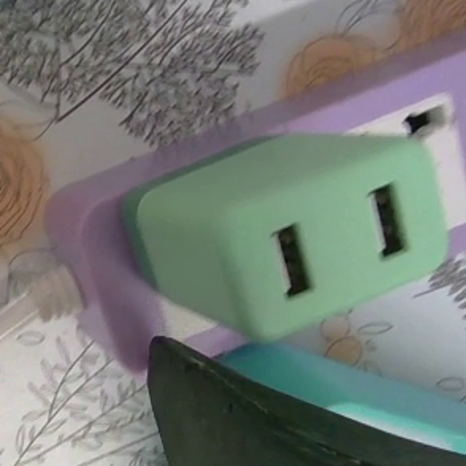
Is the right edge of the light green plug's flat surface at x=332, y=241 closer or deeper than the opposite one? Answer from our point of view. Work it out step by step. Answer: Normal (right, down, forward): [0.49, 0.12, -0.87]
Result: deeper
